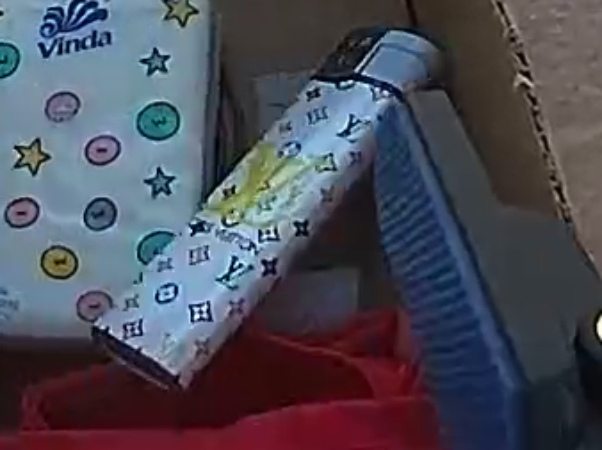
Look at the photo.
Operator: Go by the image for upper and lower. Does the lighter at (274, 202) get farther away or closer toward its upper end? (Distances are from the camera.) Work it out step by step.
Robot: Ends: upper (406, 25); lower (135, 373)
Axis, lower to upper (right, down, forward): x=0.53, y=-0.72, z=0.45
Result: Farther away
